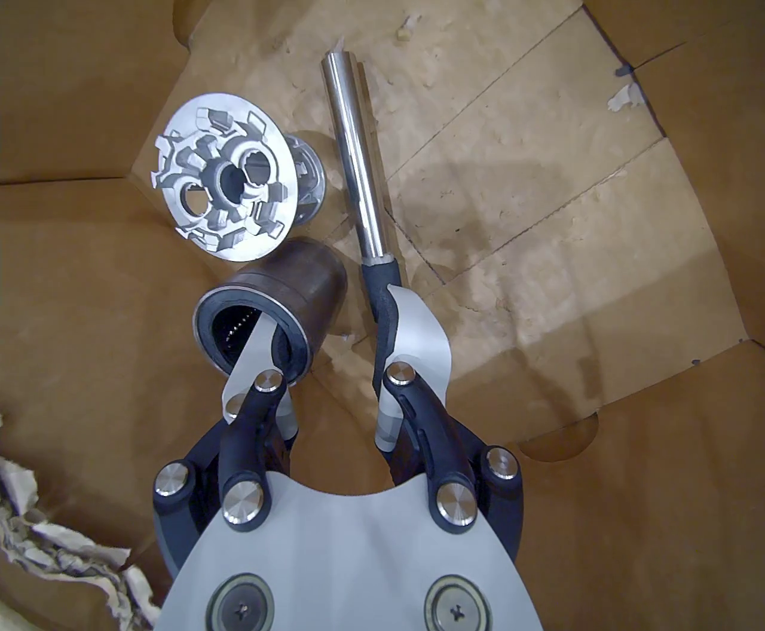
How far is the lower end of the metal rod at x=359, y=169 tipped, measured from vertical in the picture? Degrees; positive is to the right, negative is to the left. 11
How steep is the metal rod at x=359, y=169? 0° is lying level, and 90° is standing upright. 2°.
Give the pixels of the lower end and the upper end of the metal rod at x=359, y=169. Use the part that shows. x=377, y=264 and x=335, y=50
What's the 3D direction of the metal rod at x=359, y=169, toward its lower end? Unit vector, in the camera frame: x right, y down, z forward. [0.17, 0.92, 0.36]
